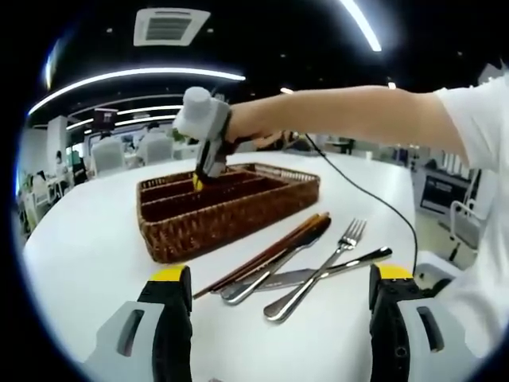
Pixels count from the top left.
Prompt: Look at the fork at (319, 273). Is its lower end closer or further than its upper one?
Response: Closer.

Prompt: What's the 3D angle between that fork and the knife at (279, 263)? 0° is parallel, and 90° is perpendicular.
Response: 3 degrees.

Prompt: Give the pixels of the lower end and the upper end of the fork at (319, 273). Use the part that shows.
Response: (268, 319) and (364, 219)

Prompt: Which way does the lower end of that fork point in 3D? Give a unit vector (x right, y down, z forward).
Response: x=-0.77, y=0.20, z=-0.61

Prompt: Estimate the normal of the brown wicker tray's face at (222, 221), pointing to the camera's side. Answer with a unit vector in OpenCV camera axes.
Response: x=0.61, y=0.17, z=-0.77

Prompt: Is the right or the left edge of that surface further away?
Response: The right edge.

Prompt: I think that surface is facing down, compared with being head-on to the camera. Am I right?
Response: Yep.

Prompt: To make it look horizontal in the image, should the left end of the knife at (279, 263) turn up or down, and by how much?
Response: Turn it up by 37 degrees.

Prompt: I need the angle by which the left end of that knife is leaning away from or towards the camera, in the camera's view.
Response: Towards the camera by 43 degrees.

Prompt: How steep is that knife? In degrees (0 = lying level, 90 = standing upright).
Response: 0 degrees.

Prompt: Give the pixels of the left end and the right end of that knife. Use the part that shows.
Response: (224, 301) and (331, 219)

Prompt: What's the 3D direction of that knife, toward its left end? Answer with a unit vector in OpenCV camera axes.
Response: x=-0.74, y=0.22, z=-0.64

